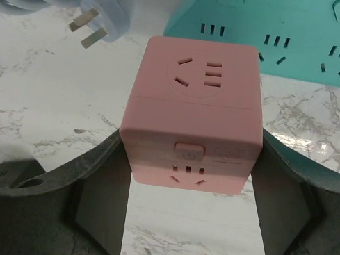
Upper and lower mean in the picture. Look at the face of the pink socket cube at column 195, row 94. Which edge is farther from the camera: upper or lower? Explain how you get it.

Normal (right, down, forward): x=-0.04, y=-0.50, z=-0.87
Result: Upper.

